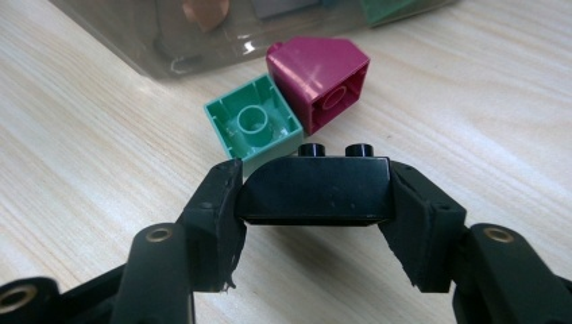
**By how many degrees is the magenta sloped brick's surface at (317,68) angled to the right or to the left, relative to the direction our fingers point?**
7° left

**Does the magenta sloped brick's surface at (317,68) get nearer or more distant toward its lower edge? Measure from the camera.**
nearer

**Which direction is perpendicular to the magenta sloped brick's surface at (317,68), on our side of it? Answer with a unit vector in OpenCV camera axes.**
(-0.09, -0.30, -0.95)

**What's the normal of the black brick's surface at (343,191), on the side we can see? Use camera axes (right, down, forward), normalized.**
(0.15, -0.34, -0.93)

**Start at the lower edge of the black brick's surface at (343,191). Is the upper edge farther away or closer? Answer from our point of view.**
farther away

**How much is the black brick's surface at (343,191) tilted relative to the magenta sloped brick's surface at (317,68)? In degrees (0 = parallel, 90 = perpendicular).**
14°

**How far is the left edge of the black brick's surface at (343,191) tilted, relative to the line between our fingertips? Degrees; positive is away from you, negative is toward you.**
-8

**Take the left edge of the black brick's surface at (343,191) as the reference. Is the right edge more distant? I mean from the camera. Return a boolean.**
true

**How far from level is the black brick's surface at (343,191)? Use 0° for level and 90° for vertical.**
14°

